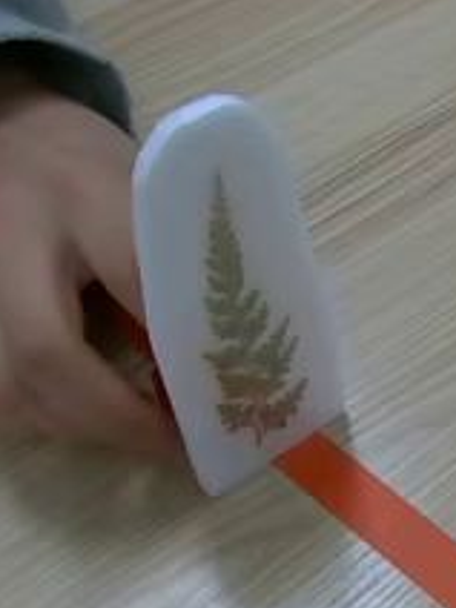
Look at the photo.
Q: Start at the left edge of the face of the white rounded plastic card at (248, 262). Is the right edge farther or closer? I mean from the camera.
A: Farther
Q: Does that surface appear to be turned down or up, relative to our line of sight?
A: Down
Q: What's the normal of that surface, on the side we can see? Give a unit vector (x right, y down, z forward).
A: [0.55, 0.45, -0.70]
